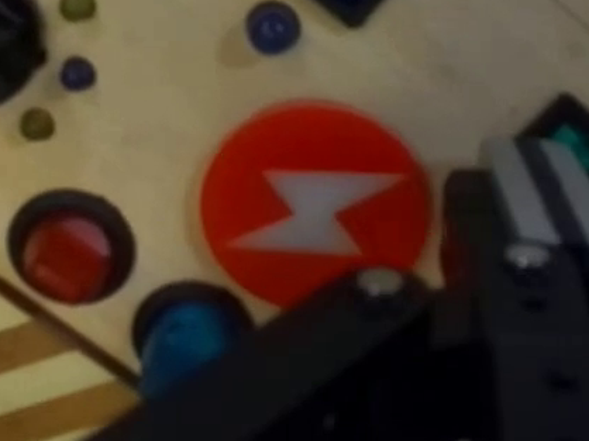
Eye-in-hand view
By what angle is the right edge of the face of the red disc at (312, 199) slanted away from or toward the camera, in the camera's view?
4° toward the camera.
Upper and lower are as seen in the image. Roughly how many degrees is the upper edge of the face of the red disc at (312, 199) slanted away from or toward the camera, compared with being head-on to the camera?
23° toward the camera.
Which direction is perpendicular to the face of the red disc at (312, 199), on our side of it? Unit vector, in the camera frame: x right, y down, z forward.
x=-0.08, y=0.40, z=-0.91
